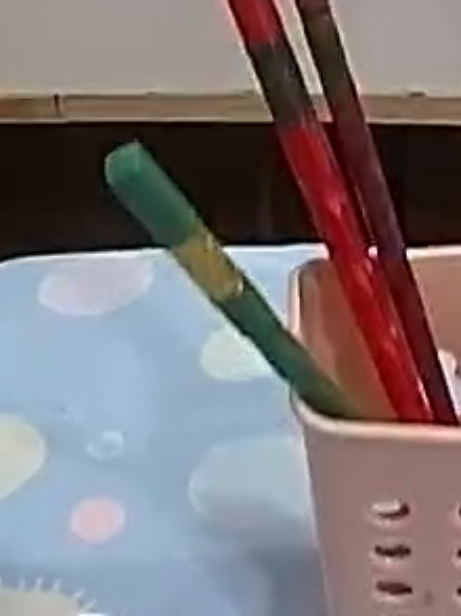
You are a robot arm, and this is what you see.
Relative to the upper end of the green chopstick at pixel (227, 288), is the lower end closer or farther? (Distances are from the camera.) farther
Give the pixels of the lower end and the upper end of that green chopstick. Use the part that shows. (344, 423) and (112, 151)
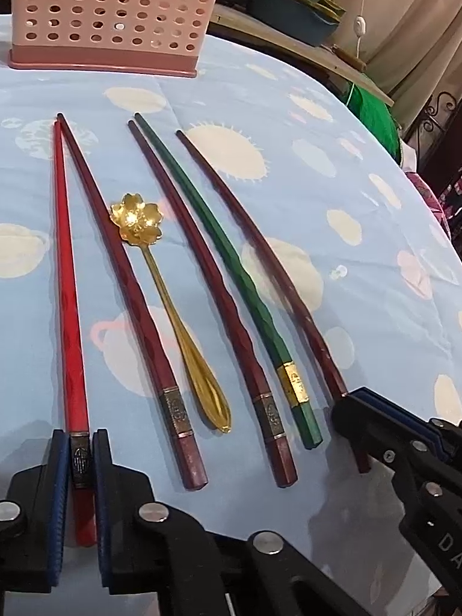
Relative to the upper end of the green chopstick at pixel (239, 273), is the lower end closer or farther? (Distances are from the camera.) closer
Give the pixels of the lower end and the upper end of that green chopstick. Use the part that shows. (315, 447) and (135, 113)
